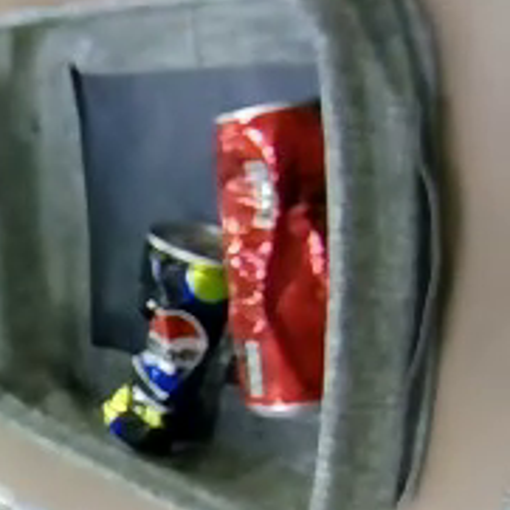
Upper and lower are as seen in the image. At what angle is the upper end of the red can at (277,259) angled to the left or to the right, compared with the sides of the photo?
To the left by 3°
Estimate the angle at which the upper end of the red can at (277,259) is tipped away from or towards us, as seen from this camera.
Towards us by 1°
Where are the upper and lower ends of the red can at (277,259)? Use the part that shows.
(264,107) and (281,412)
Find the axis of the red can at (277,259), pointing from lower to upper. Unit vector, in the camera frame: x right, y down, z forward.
[-0.06, -1.00, -0.02]
